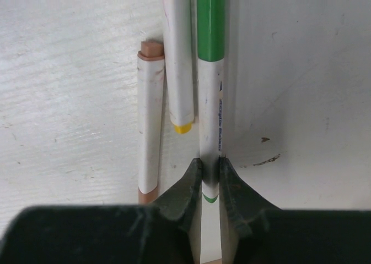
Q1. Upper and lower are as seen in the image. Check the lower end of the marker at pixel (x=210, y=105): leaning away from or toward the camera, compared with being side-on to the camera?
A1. away from the camera

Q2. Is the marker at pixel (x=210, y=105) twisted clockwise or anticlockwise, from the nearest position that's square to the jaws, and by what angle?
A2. clockwise by 1 degree

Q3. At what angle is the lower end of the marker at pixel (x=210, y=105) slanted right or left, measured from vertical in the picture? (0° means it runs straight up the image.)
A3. left by 1 degree

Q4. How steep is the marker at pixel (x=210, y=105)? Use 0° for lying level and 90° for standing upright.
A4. 2 degrees

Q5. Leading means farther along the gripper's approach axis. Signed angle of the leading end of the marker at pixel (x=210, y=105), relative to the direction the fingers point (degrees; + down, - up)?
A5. -73

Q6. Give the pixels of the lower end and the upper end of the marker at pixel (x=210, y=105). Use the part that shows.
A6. (x=209, y=202) and (x=212, y=0)

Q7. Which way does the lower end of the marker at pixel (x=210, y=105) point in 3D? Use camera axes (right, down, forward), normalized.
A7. [0.04, 0.84, 0.54]

